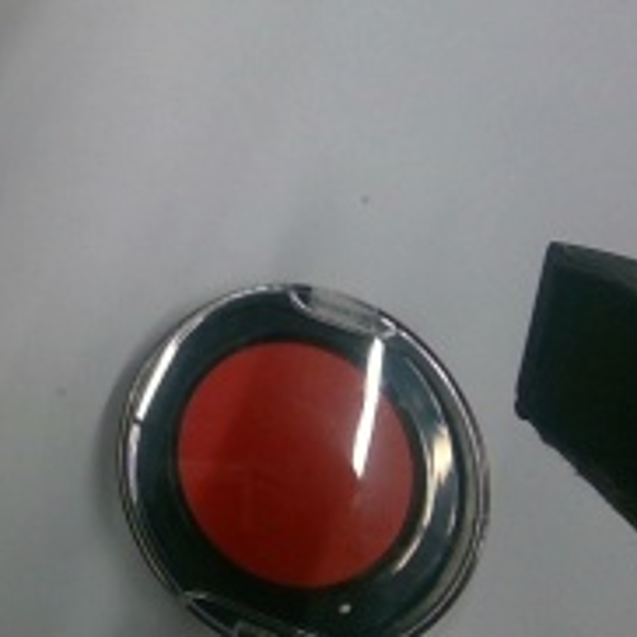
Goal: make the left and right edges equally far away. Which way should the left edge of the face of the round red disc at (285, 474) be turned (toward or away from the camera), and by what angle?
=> Turn it 13° away from the camera.
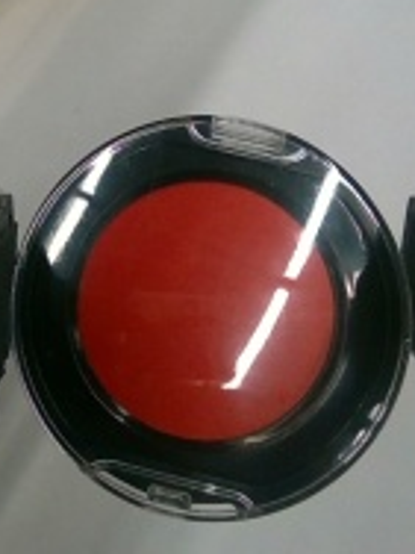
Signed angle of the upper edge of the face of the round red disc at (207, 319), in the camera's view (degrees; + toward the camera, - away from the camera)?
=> -5
